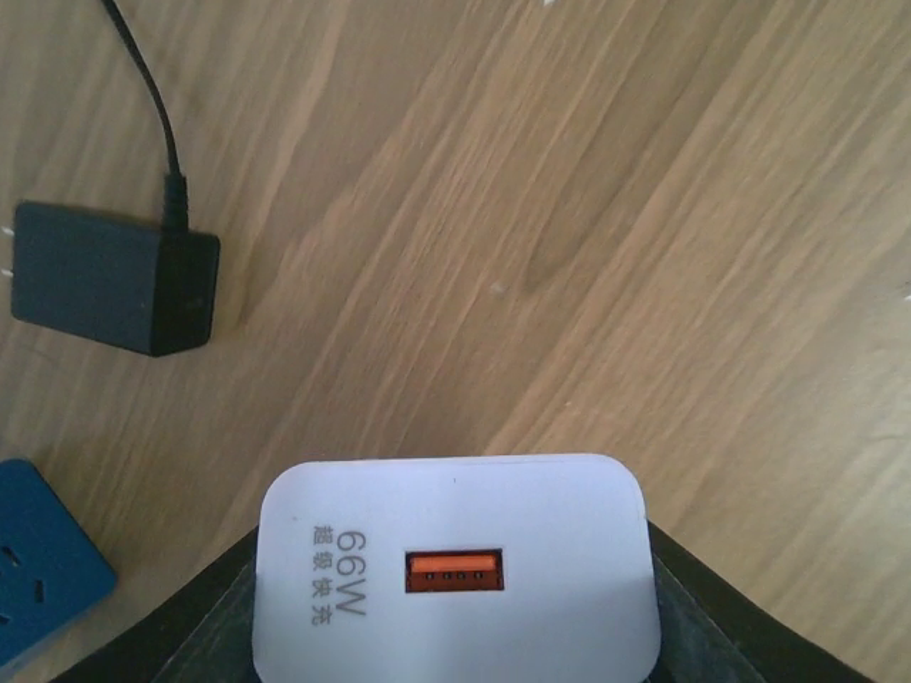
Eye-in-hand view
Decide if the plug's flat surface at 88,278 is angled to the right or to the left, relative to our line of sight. to the left
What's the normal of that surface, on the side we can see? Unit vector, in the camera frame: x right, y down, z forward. (-0.21, 0.10, -0.97)
